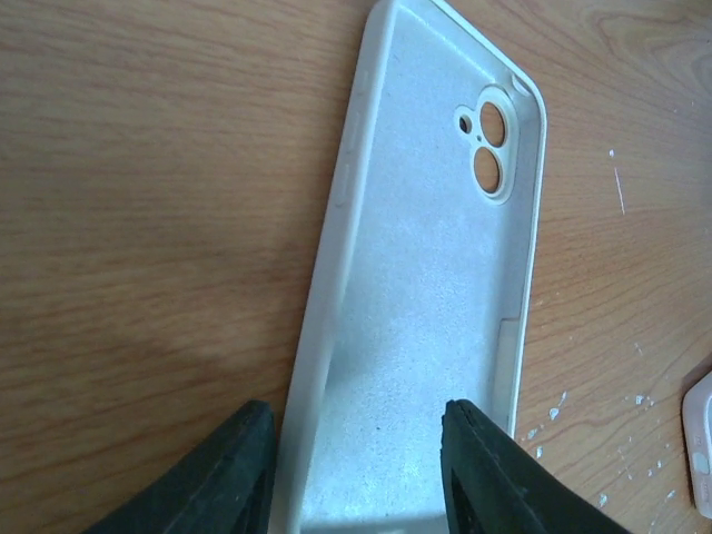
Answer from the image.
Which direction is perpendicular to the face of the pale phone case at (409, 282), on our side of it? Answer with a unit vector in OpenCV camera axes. x=0.60, y=-0.05, z=-0.80
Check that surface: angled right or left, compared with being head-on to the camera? Right
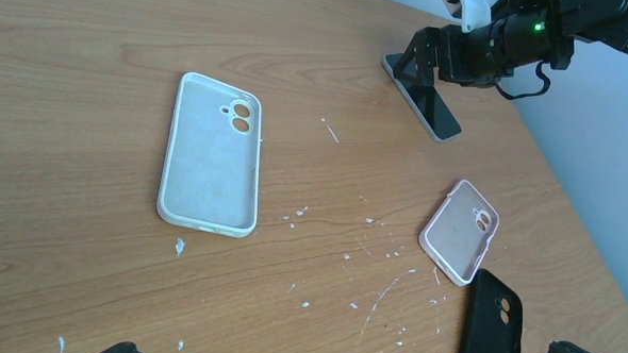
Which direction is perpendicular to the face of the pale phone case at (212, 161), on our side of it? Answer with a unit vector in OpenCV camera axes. x=0.50, y=-0.50, z=-0.70
